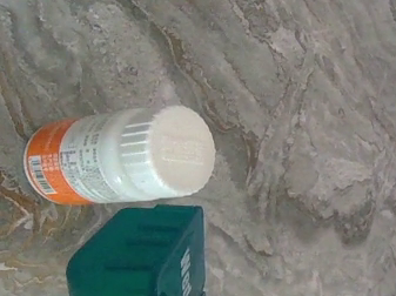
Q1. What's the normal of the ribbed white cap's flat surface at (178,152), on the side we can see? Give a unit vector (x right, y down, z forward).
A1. (0.72, -0.10, -0.69)

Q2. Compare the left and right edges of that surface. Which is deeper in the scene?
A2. right

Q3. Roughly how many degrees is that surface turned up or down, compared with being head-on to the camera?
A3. up by 7°

